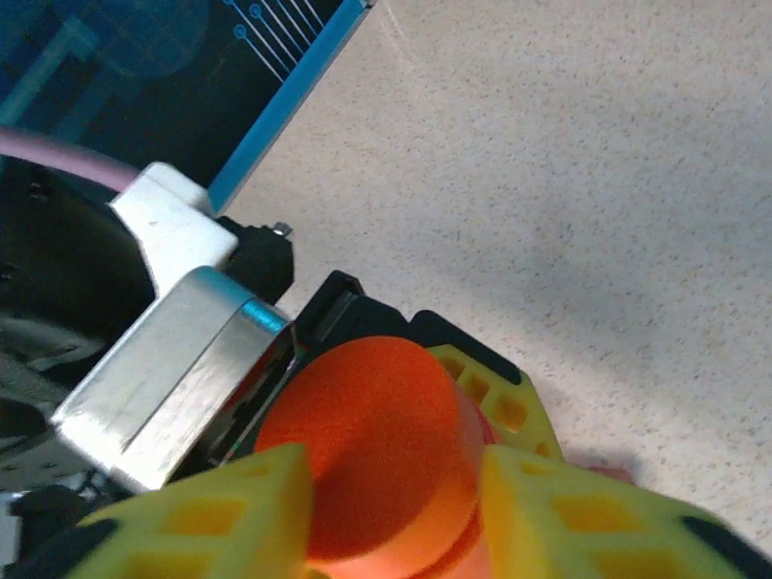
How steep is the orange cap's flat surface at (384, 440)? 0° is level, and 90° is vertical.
16°

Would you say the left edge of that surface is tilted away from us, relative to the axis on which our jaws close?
Yes

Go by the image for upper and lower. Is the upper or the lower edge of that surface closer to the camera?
Lower

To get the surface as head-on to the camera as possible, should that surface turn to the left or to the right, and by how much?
Turn it 25° right

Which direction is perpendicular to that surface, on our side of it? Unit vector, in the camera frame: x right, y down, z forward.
x=-0.38, y=-0.63, z=-0.68

